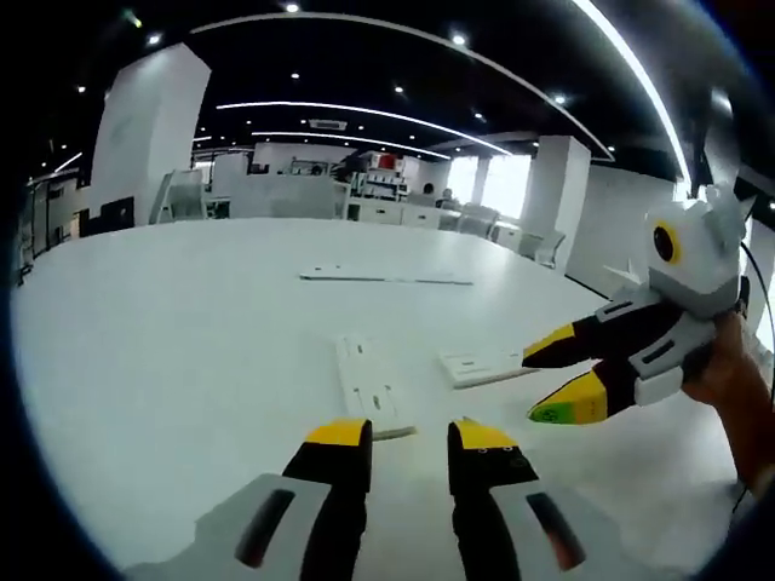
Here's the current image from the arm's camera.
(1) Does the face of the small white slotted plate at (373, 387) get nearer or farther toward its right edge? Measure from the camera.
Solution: farther
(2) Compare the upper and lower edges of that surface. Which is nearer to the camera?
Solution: the lower edge
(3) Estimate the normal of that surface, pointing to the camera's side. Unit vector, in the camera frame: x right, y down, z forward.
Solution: (0.15, -0.92, -0.37)
